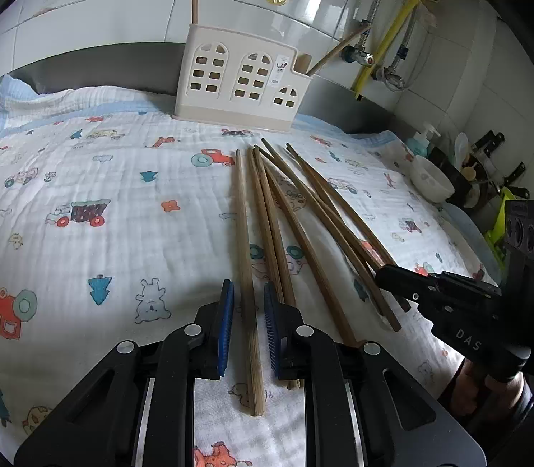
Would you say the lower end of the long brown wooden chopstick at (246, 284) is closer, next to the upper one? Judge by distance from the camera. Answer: yep
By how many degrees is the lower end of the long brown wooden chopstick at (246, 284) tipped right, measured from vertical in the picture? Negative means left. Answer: 4
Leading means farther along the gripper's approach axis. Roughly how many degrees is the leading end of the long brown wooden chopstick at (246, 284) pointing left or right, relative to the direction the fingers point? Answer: 4 deg left
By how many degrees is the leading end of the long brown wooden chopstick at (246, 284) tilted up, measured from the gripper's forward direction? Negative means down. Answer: 34
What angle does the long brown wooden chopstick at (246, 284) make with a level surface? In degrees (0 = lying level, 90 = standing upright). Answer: 0 deg
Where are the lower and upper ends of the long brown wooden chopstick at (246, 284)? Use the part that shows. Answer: (257, 416) and (237, 149)
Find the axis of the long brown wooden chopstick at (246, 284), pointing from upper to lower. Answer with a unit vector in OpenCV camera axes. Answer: (0.12, 0.76, -0.64)
